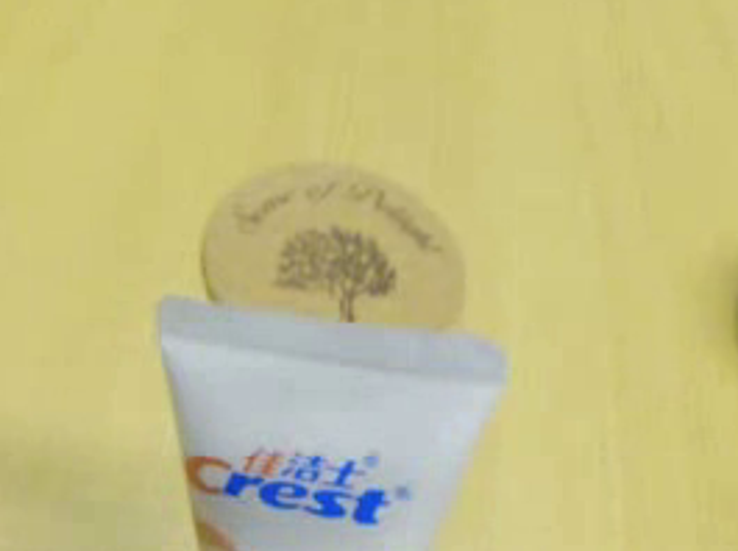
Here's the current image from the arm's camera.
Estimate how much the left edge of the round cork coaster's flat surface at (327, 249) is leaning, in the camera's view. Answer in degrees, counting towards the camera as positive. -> 16
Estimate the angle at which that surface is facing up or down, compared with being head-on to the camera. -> up by 37°
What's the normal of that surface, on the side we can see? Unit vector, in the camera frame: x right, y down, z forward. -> [0.26, -0.56, -0.78]
